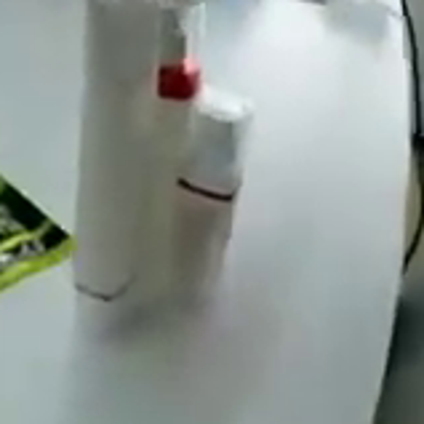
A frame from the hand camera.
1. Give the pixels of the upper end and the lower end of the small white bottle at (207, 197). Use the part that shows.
(222, 92) and (187, 303)
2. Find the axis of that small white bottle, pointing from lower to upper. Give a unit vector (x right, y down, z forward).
(0.17, -0.84, -0.51)
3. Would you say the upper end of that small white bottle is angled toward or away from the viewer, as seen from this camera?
Toward.
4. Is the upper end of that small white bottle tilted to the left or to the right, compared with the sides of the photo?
Right.
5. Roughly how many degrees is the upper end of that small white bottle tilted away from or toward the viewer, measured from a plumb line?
4 degrees away.
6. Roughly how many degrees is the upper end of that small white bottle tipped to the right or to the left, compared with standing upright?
1 degree left.
